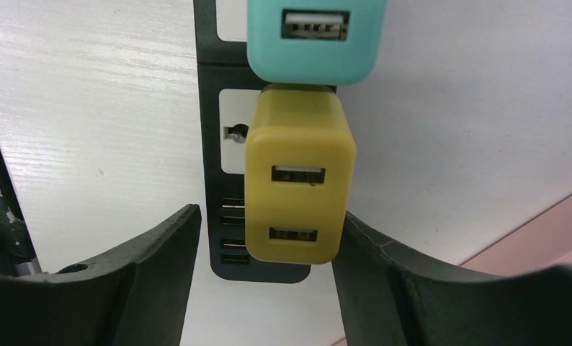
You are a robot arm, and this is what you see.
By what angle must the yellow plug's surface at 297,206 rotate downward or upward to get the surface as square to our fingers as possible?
Turn it down by 23 deg.
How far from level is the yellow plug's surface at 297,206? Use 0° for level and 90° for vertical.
2 deg.
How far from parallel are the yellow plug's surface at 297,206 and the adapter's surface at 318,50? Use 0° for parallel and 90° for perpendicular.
2 deg.
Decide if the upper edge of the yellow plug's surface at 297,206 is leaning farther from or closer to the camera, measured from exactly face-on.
Closer.
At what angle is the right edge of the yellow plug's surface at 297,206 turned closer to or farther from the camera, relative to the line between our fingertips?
Closer by 4 deg.
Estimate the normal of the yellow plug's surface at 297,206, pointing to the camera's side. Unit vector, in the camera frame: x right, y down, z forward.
[-0.02, 0.47, -0.88]
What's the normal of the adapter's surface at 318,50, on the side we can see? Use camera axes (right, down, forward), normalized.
[-0.02, 0.50, -0.87]
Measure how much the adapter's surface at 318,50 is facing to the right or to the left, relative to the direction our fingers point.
Left by 4 deg.
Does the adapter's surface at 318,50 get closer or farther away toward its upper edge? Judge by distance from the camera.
Closer.
